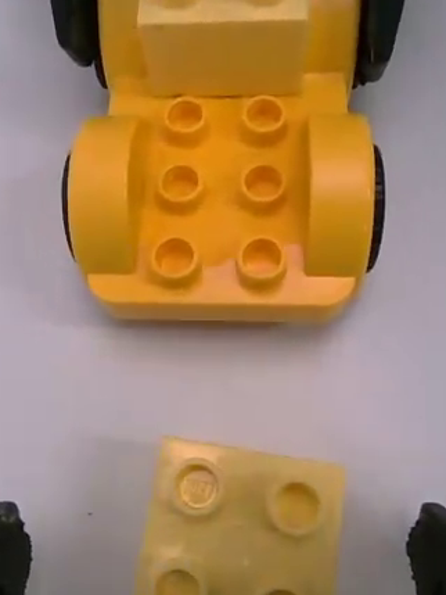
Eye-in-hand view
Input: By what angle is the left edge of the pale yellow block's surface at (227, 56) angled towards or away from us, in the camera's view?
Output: 3° away from us
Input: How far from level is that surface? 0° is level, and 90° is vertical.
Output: 81°
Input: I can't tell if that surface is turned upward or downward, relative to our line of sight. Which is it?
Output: downward
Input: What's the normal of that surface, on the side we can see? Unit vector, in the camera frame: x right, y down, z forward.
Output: x=-0.05, y=0.86, z=-0.51
